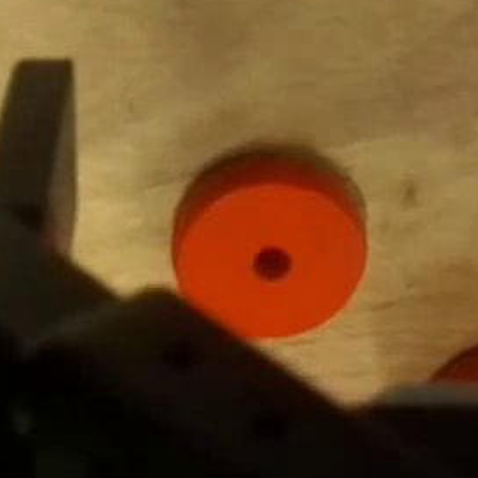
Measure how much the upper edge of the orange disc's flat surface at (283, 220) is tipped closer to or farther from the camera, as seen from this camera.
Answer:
34 deg closer to the camera
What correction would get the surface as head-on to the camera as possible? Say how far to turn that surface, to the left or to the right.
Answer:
turn it 8 deg to the left
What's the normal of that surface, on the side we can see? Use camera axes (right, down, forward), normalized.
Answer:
(0.09, 0.56, -0.82)
